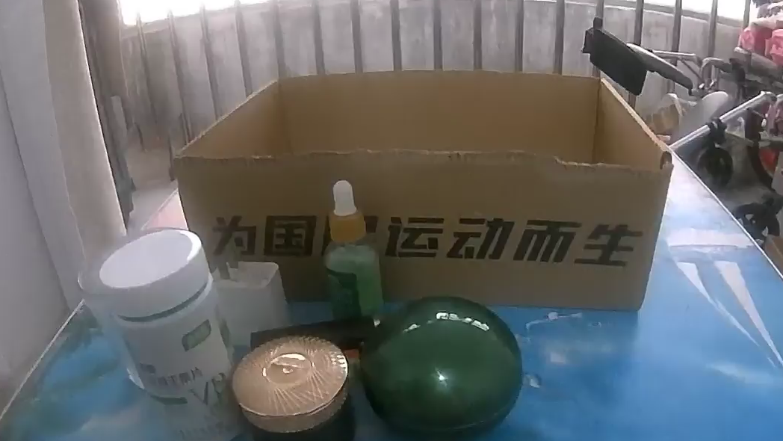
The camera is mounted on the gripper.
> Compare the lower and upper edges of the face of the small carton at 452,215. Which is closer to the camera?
Upper.
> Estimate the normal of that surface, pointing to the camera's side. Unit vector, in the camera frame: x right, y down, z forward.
[-0.16, 0.53, -0.84]
